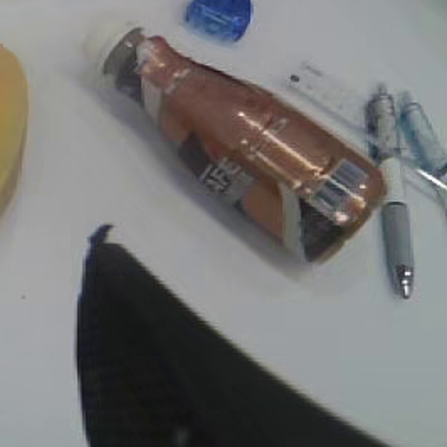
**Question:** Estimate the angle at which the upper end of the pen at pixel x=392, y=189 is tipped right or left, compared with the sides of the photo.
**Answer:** left by 7 deg

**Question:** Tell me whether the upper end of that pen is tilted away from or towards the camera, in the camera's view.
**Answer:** away

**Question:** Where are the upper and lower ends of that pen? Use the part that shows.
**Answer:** x=379, y=84 and x=405, y=298

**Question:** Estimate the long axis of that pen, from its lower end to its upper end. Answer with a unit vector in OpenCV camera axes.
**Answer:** (0.05, -0.83, 0.56)

